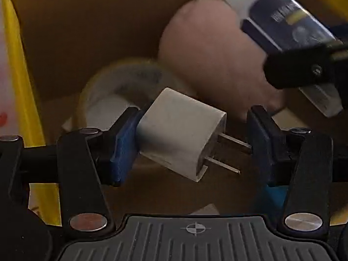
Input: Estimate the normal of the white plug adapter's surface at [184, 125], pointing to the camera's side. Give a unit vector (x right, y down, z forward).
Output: [-0.03, -0.55, -0.84]
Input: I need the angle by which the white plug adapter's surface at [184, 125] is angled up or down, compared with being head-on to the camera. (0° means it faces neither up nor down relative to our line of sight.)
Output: Up by 34°.
